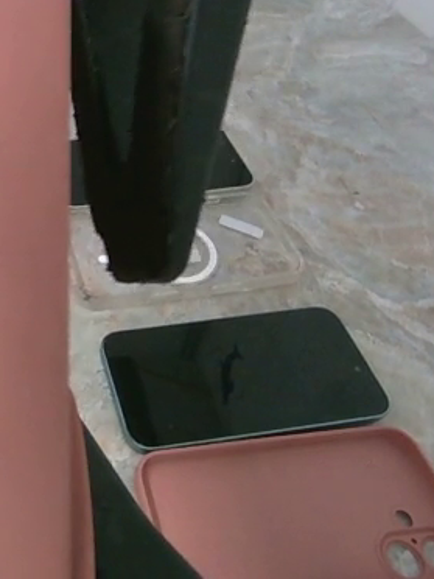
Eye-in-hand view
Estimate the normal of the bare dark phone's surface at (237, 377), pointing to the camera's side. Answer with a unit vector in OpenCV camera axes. [0.27, -0.59, -0.76]
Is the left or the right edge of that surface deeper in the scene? right
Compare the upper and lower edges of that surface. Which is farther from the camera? upper
